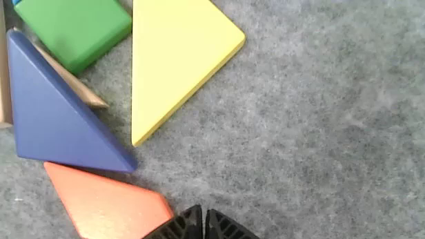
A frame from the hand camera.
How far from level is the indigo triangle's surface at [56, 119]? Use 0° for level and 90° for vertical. 18 deg
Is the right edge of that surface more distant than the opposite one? No
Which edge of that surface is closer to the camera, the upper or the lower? Upper
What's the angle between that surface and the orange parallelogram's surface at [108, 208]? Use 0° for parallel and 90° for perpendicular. 16 deg
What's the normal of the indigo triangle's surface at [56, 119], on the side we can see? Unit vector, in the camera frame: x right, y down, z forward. [-0.07, 0.11, -0.99]
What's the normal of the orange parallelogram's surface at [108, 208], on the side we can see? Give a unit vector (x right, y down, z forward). [0.01, -0.15, -0.99]
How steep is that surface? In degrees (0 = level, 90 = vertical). 2 deg
